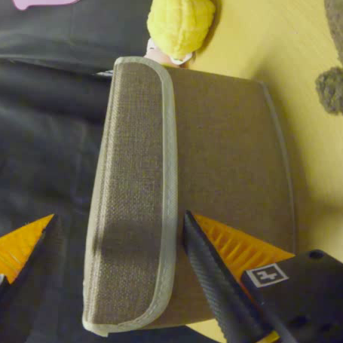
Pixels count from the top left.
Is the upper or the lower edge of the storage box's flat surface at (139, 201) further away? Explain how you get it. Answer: Normal (right, down, forward): (0.24, -0.28, -0.93)
Result: upper
